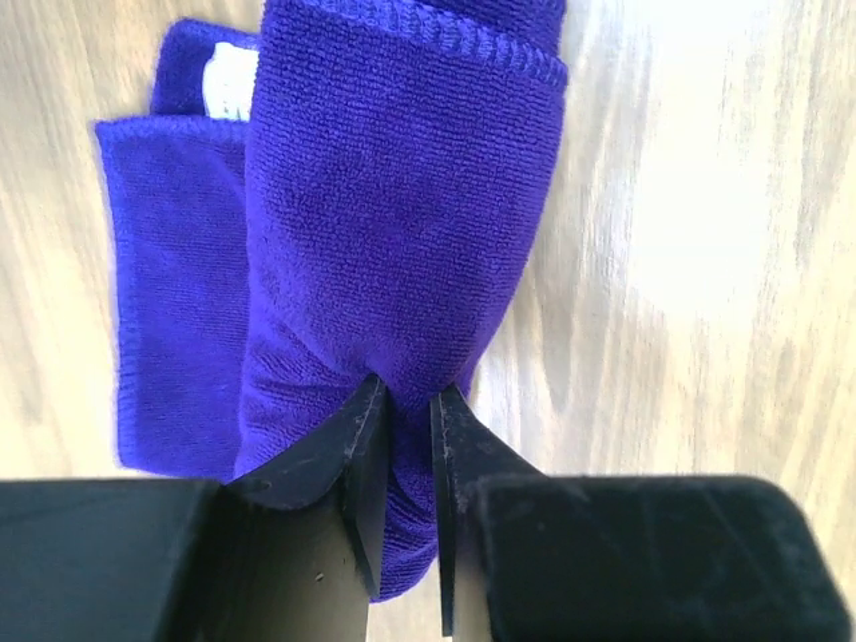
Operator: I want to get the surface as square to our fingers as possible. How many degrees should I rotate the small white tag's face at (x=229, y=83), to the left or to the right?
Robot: turn it to the right by 9°
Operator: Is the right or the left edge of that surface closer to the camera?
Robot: the right edge
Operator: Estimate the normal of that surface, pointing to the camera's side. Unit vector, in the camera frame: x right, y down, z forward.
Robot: x=-0.14, y=0.32, z=-0.94
